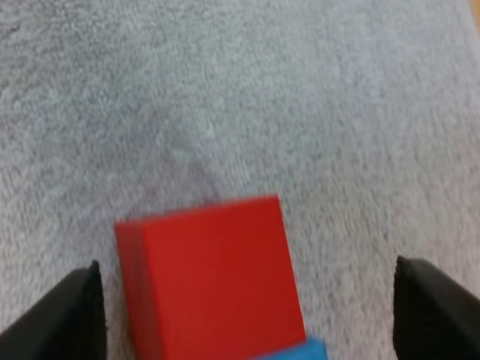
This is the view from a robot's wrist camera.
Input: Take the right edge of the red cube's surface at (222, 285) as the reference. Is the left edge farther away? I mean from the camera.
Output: no
